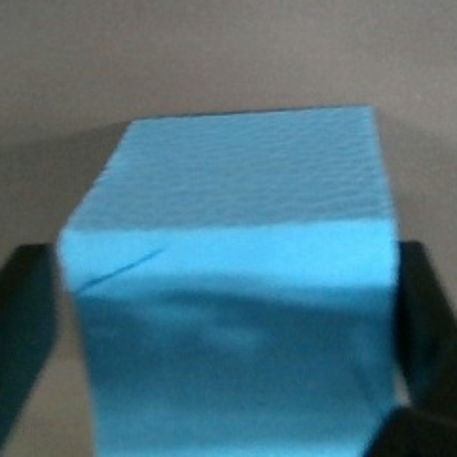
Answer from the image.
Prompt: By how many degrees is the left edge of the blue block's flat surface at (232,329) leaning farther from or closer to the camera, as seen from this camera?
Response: Farther by 4 degrees.

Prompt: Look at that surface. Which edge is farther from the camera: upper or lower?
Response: Lower.

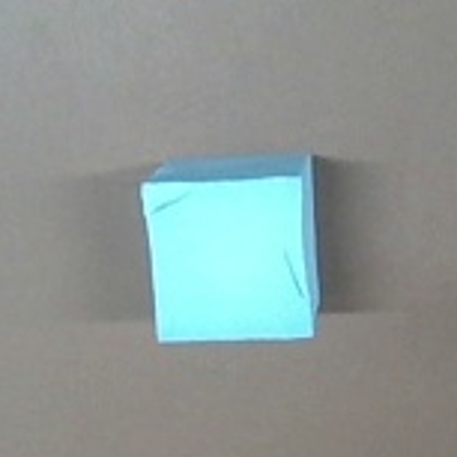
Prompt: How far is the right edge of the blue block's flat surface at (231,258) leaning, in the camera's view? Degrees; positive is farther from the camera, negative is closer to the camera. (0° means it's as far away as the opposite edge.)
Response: -7

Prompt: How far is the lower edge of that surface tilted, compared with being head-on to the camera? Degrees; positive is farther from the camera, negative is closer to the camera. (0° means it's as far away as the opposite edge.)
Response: 13

